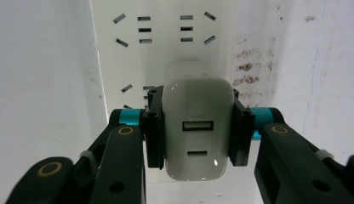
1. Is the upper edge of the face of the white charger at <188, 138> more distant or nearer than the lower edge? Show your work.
Normal (right, down, forward): x=0.04, y=0.27, z=-0.96
Result: nearer
